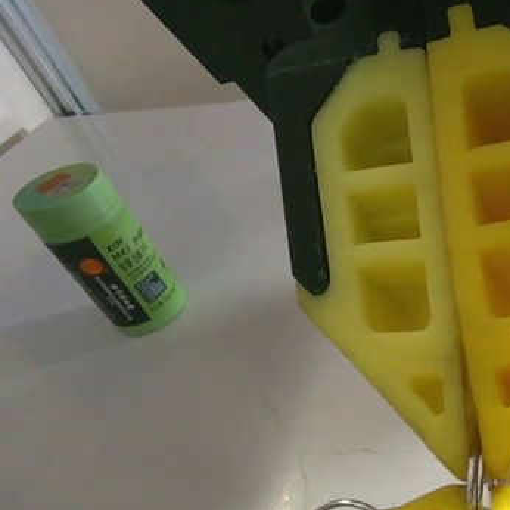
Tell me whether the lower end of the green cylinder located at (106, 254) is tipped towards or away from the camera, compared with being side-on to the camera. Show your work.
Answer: Ends: lower (161, 327); upper (45, 173)
Axis, upper to lower (right, down, forward): (0.37, 0.76, 0.53)
Result: Away.
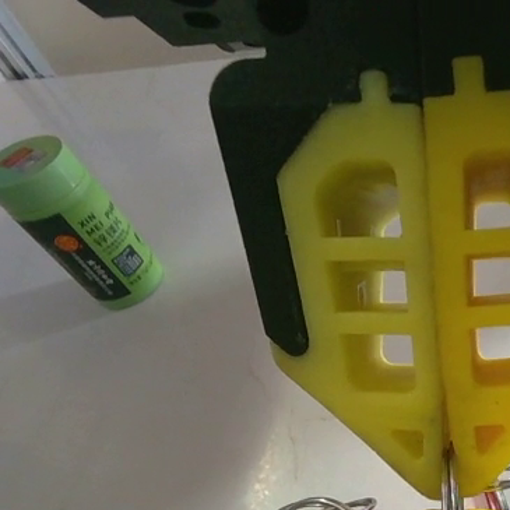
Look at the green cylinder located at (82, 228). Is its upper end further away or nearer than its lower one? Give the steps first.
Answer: Ends: upper (10, 145); lower (144, 299)
Axis, lower to upper (right, down, forward): (-0.38, -0.70, -0.60)
Result: Nearer.
